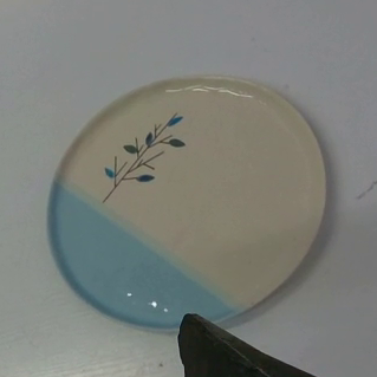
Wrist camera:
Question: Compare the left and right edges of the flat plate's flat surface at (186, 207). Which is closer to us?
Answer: right

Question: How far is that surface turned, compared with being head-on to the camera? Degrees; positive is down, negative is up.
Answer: -24

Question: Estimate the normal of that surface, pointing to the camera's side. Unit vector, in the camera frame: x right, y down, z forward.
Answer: x=-0.20, y=-0.43, z=-0.88

